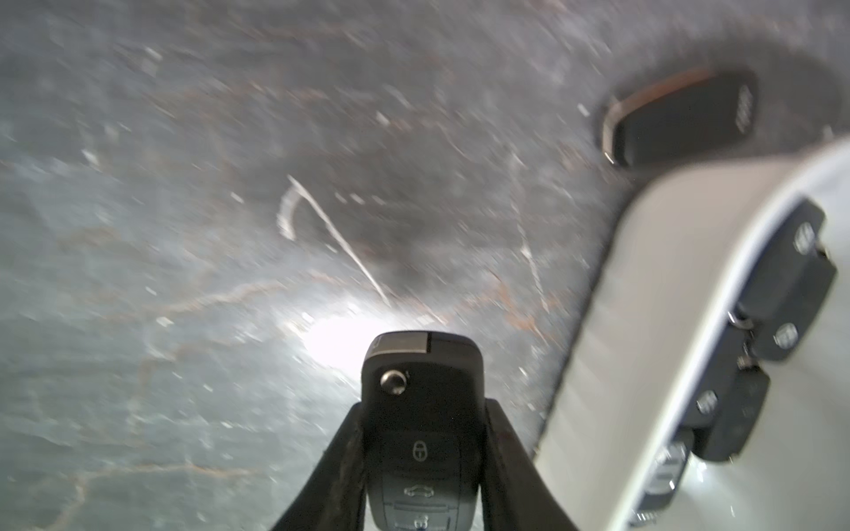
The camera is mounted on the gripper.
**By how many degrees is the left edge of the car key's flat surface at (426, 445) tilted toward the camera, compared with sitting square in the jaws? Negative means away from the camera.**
-2

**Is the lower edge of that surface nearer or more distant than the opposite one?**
more distant

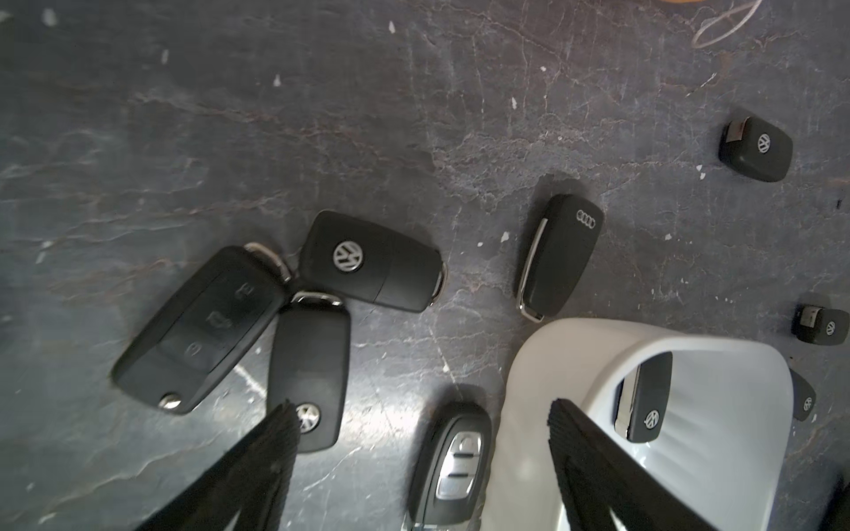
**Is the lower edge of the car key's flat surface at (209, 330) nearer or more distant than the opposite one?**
more distant

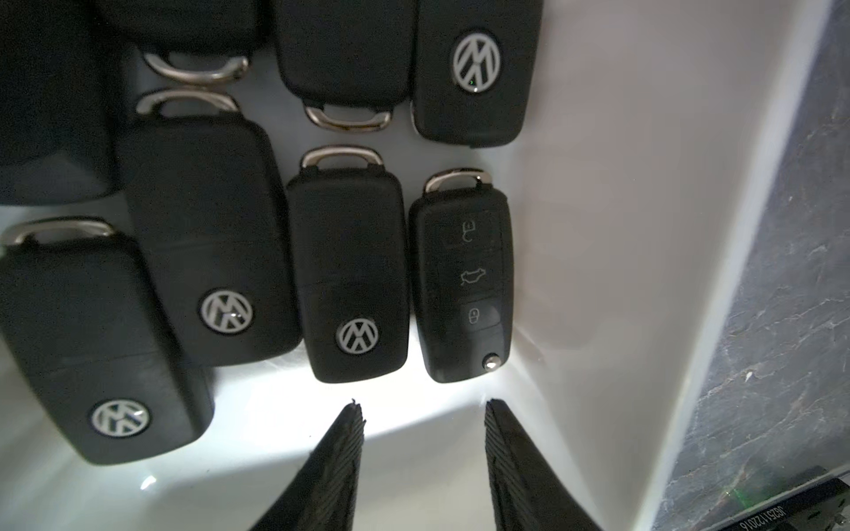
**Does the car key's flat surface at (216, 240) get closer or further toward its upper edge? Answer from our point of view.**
closer

